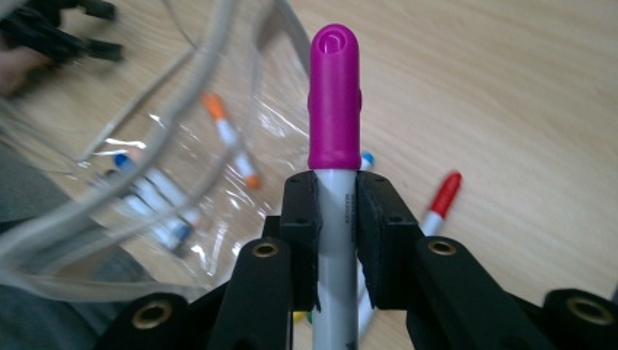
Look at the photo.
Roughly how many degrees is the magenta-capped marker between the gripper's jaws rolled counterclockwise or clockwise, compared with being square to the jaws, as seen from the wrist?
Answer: CCW by 1 degree
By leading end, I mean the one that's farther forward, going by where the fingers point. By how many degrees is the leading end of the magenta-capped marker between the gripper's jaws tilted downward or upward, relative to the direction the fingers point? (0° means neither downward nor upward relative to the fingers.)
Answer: Up by 71 degrees
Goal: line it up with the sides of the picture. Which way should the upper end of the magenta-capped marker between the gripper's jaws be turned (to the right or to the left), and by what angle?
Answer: Turn it right by 1 degree
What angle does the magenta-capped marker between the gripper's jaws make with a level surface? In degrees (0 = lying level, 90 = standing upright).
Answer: 20 degrees
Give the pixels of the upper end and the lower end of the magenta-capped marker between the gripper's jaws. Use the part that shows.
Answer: (334,25) and (336,168)
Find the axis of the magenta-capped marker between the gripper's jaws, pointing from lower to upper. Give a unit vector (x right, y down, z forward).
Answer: x=-0.01, y=-1.00, z=0.01
